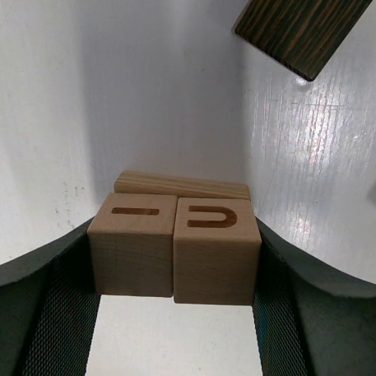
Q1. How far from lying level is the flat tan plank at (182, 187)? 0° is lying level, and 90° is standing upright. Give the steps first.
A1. Ends: right (250, 193); left (114, 180)
Axis, left to right (right, down, forward): (1.00, 0.10, 0.00)
Up: (-0.08, 0.44, -0.89)
Result: 2 degrees.

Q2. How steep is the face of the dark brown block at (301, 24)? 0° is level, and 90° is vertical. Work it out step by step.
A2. Normal (right, down, forward): (-0.09, 0.43, -0.90)
Up: (-0.08, 0.44, -0.89)
Result: 1 degree.

